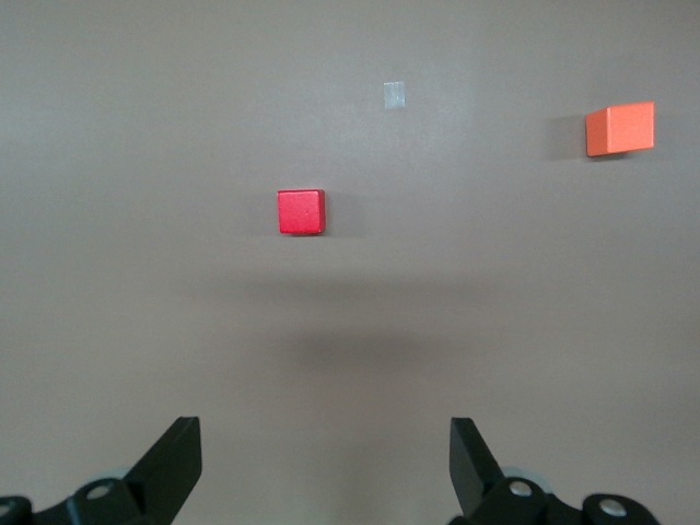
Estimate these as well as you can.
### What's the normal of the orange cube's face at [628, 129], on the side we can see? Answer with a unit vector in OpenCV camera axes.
[-0.08, 0.18, -0.98]

